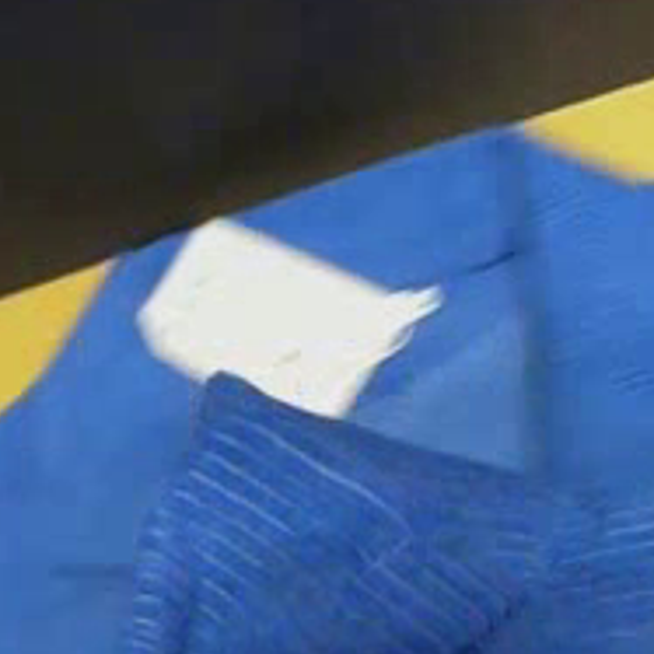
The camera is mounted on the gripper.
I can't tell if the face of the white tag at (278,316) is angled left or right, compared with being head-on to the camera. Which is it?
Left
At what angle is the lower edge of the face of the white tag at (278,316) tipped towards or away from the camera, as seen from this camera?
39° towards the camera
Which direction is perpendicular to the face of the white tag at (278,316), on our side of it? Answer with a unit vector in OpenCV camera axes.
x=-0.27, y=-0.59, z=-0.76
